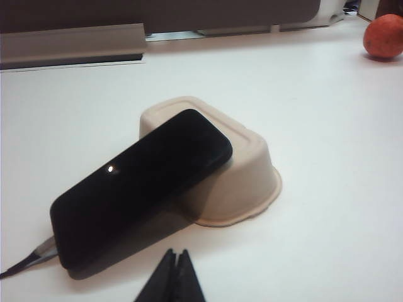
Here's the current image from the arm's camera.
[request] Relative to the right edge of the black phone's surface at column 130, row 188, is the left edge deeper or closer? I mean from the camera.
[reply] deeper
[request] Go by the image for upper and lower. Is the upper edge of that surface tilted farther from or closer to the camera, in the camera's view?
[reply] farther from the camera
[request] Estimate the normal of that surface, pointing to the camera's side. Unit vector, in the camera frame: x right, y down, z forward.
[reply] (-0.32, -0.58, -0.75)
